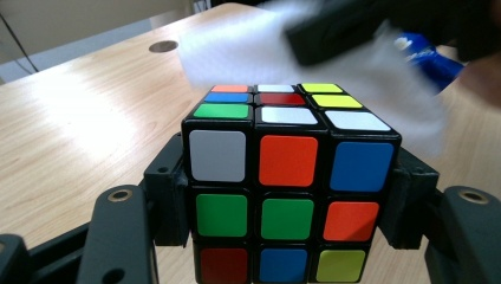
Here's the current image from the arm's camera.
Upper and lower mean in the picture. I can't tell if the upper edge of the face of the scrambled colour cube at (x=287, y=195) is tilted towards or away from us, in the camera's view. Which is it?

towards us

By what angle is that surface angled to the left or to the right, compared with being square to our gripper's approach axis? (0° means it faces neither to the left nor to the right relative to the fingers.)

3° to the left

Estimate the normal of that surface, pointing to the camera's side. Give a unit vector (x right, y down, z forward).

x=-0.06, y=0.28, z=-0.96

